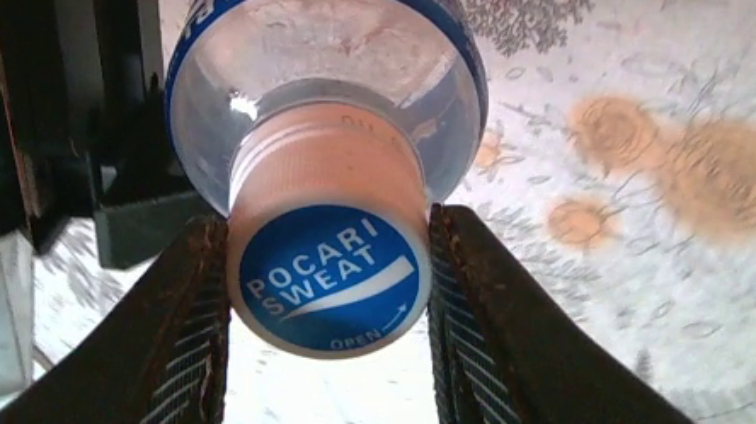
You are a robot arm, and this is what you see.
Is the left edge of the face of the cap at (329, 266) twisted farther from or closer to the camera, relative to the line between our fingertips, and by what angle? Farther by 2°
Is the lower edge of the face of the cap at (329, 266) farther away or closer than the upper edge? Farther away
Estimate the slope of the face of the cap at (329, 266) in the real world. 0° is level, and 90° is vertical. 34°
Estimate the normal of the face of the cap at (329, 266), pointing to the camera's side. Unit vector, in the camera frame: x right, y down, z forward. [0.04, 0.60, -0.80]
